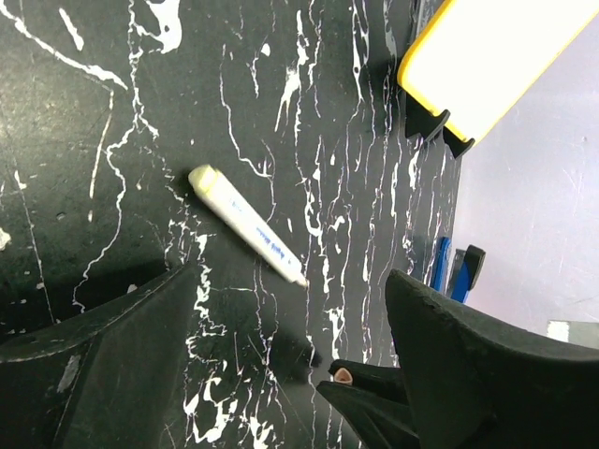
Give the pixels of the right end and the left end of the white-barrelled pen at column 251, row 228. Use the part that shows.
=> column 308, row 284 and column 193, row 170
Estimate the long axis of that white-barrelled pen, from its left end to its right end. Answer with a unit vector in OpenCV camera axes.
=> (0.39, 0.49, 0.78)
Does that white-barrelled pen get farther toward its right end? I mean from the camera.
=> Yes.
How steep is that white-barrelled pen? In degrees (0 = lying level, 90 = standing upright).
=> 1 deg.
